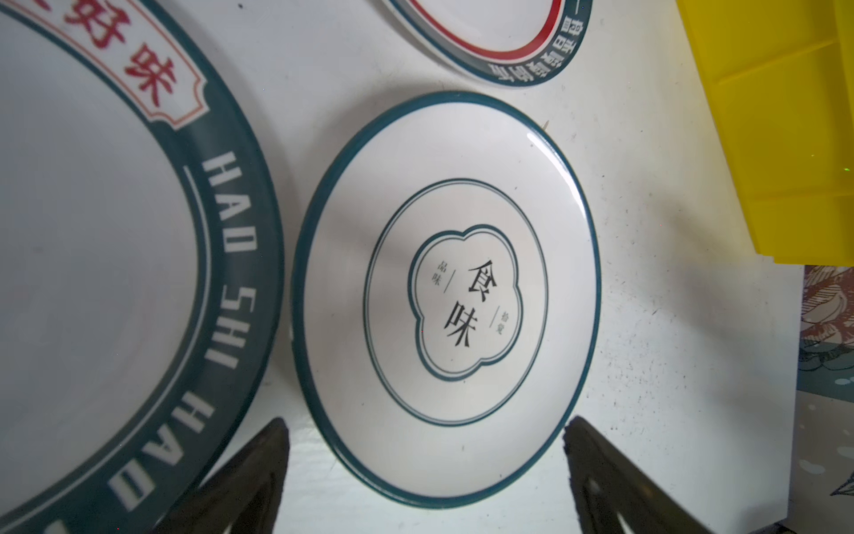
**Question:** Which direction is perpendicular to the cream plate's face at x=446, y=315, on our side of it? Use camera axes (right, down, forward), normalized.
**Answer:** x=0.49, y=0.03, z=-0.87

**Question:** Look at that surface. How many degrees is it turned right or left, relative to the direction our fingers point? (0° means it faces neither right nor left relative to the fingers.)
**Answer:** 31° right

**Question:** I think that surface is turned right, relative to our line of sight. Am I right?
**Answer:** yes

